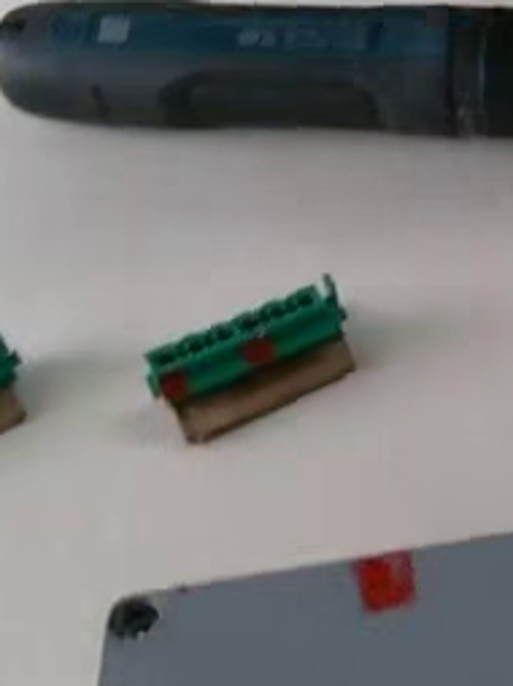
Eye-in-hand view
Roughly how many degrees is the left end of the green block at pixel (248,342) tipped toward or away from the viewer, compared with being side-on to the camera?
Toward by 2 degrees.
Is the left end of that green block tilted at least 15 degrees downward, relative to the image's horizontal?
Yes.
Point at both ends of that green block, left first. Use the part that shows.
(149,386) and (342,301)
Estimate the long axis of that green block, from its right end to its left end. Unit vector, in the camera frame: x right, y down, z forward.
(-0.91, 0.42, -0.04)
